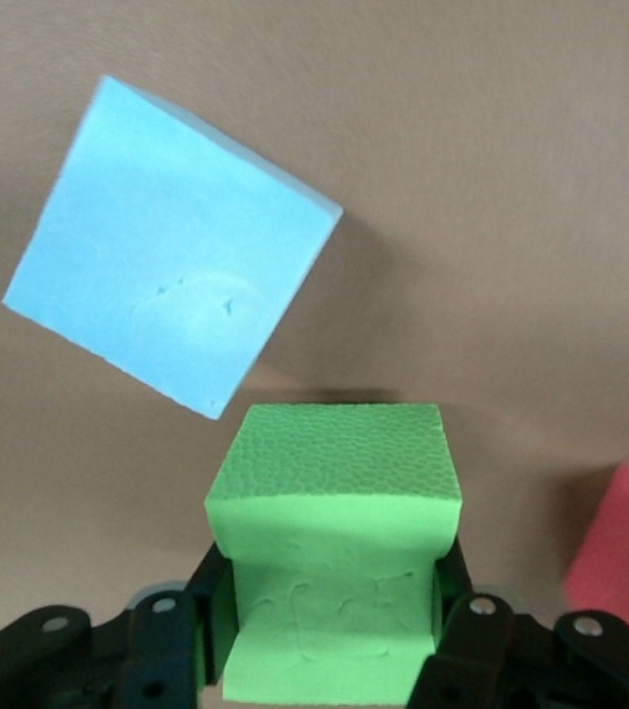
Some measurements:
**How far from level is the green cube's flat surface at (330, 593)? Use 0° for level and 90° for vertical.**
1 degree.

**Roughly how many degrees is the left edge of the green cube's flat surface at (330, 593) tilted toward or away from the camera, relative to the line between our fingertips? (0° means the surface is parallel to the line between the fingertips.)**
0 degrees.

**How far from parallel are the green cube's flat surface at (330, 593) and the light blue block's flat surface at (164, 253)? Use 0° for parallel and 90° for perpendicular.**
1 degree.

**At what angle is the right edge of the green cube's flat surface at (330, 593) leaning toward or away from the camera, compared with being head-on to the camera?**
5 degrees toward.

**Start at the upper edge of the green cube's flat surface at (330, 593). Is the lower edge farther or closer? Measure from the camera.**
Farther.

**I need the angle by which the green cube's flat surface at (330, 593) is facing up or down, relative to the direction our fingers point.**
11 degrees down.

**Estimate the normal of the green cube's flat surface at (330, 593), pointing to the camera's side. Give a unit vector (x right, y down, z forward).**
[-0.10, 0.27, -0.96]

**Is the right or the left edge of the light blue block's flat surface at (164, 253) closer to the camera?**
Right.

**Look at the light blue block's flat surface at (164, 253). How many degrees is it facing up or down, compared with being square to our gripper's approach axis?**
12 degrees down.

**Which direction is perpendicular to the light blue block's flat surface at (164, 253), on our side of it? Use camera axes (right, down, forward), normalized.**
[-0.08, 0.27, -0.96]

